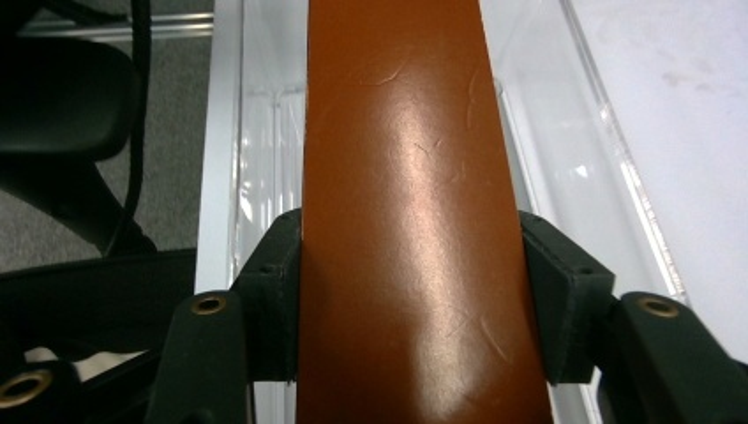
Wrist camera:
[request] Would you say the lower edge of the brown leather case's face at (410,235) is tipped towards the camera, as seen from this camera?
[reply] Yes
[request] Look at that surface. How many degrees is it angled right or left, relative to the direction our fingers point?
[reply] 0°
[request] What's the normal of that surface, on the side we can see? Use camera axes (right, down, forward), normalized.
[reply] [0.00, -0.31, -0.95]
